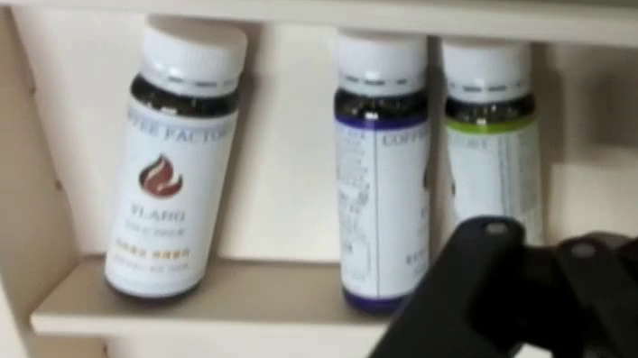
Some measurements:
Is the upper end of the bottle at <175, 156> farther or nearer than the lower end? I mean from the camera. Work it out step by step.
Ends: upper <197, 18>; lower <151, 299>
Axis, lower to upper (right, down, forward): x=0.19, y=-0.88, z=-0.44
Result: Nearer.
